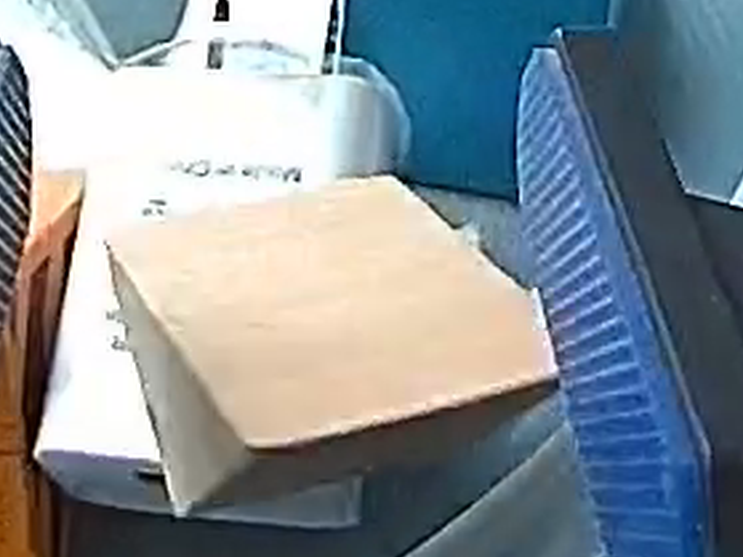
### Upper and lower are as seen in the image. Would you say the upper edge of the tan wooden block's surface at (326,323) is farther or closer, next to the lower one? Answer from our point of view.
Farther

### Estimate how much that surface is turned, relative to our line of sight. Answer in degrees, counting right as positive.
-1

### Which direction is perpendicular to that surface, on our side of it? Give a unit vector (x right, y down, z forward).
(0.00, -0.75, -0.66)

